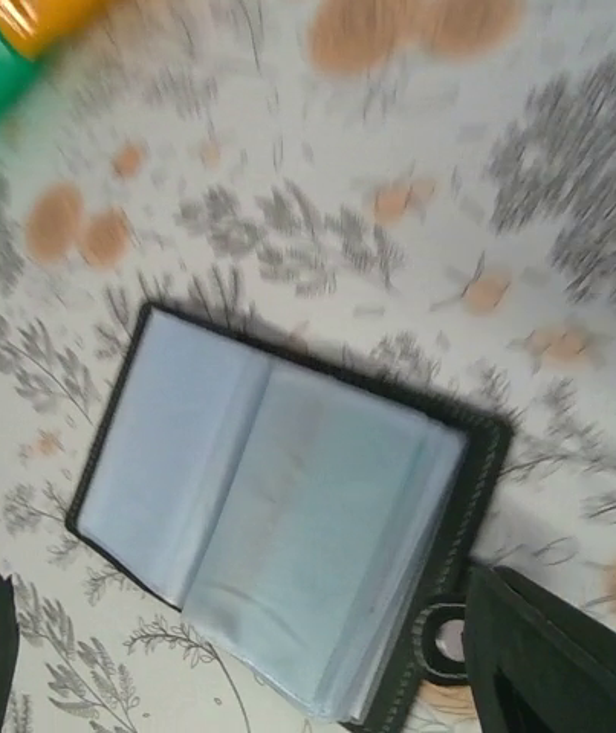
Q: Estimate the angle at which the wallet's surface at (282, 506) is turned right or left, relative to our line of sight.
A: 31 deg left
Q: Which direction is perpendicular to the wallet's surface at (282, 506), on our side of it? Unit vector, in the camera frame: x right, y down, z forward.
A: (-0.48, -0.20, -0.86)
